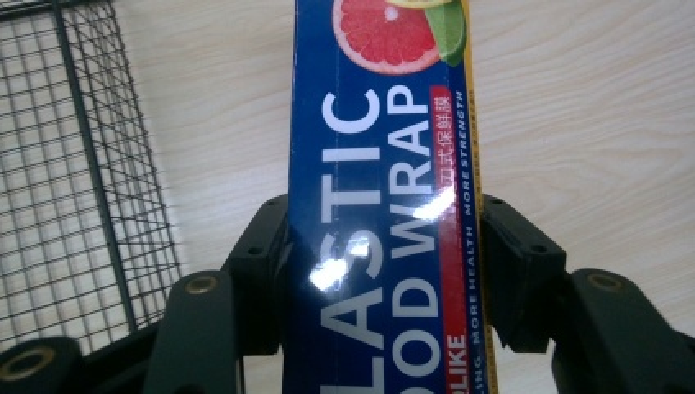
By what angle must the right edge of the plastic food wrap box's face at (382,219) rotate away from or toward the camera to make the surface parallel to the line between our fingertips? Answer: Turn it 3 deg away from the camera
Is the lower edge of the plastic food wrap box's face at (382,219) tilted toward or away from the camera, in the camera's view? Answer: Toward
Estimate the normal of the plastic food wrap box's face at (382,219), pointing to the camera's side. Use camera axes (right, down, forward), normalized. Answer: [-0.05, -0.21, -0.98]
